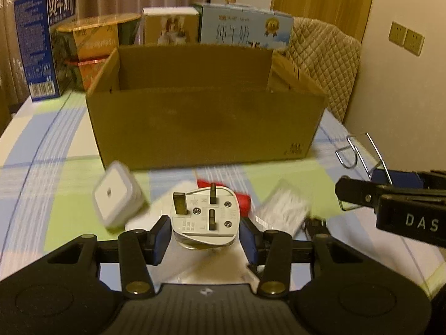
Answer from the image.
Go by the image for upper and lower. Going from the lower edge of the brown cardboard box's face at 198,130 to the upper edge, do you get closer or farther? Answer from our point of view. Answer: Closer.
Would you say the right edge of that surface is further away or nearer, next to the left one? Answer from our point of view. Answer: Further away.
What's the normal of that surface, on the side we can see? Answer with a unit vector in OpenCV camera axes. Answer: x=0.22, y=0.71, z=-0.67
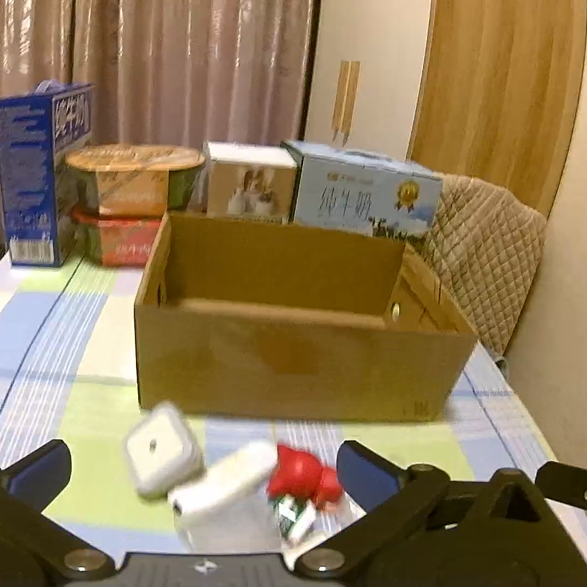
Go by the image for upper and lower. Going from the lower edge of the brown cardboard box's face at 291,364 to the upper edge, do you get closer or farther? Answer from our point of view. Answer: Closer.
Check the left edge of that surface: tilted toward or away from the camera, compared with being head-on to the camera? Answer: Toward.
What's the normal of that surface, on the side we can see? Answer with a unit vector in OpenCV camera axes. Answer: x=0.14, y=0.54, z=-0.83
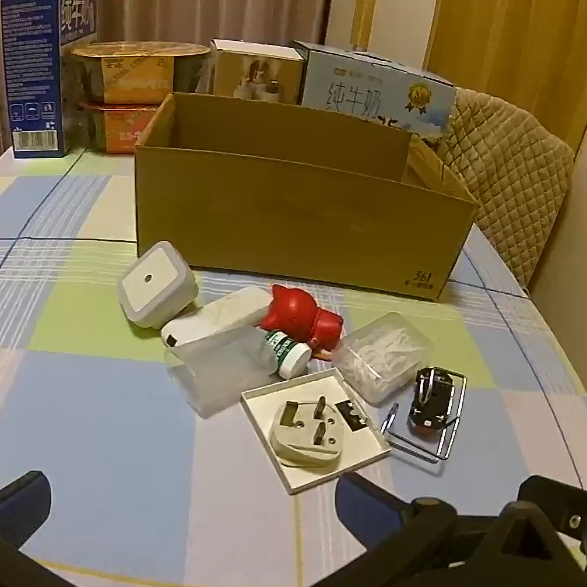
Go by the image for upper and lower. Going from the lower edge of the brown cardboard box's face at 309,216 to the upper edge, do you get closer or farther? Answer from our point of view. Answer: Closer.
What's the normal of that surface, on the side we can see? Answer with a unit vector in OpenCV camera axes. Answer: x=0.07, y=0.65, z=-0.76
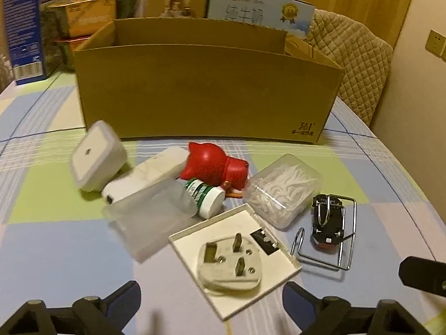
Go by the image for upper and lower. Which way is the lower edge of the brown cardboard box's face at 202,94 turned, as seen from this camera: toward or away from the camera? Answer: Away.
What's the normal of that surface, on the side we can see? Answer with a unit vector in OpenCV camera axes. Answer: x=0.16, y=0.68, z=-0.72
